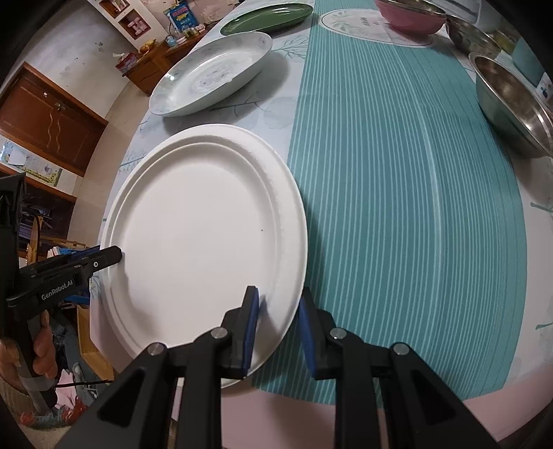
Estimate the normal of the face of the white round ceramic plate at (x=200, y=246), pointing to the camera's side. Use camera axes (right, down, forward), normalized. x=-0.28, y=-0.23, z=-0.93
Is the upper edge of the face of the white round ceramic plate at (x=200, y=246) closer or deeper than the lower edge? deeper
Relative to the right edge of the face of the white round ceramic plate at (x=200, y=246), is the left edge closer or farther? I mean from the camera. farther
